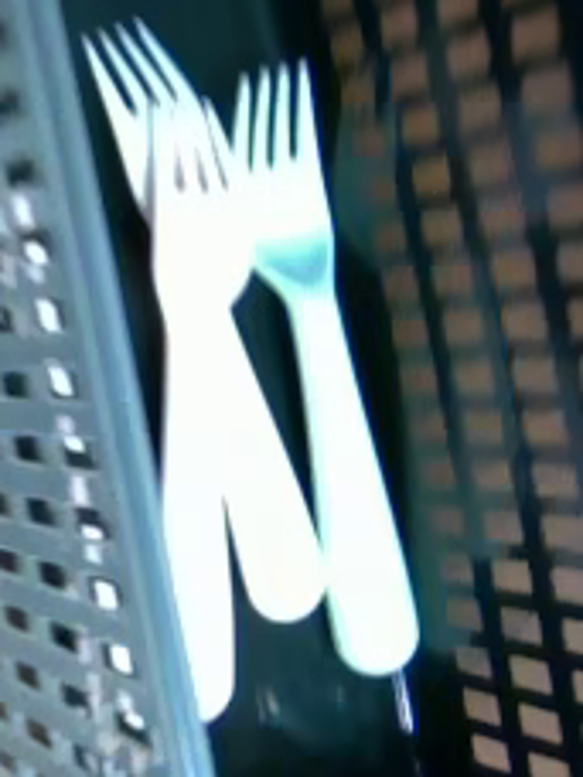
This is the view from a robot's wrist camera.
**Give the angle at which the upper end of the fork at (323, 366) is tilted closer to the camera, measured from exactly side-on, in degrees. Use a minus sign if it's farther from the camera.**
7

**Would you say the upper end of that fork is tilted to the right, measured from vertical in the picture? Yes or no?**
No

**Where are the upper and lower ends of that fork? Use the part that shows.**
(264, 72) and (383, 673)

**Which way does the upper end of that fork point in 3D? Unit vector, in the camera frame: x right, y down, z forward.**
[-0.17, -0.98, -0.14]

